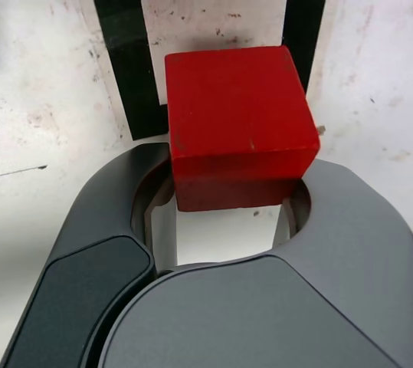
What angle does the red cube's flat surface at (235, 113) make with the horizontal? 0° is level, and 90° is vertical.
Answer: 76°
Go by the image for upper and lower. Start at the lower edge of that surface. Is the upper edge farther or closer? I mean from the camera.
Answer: farther
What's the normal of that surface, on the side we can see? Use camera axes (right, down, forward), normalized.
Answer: x=0.04, y=-0.49, z=-0.87
